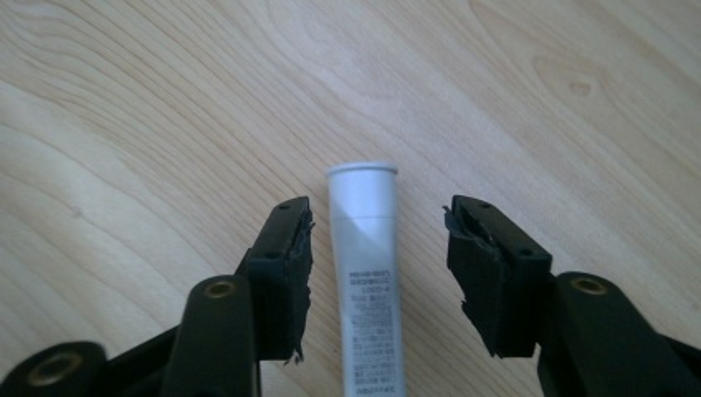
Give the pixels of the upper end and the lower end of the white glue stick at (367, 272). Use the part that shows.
(359, 163) and (377, 396)
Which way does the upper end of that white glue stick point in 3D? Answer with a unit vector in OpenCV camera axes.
[-0.08, -0.99, 0.12]
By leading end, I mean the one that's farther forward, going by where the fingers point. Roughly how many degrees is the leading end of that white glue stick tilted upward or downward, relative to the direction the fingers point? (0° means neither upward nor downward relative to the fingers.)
65° upward
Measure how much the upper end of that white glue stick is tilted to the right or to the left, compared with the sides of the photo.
5° to the left
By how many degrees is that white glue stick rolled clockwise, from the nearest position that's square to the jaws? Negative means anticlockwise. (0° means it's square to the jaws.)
-5
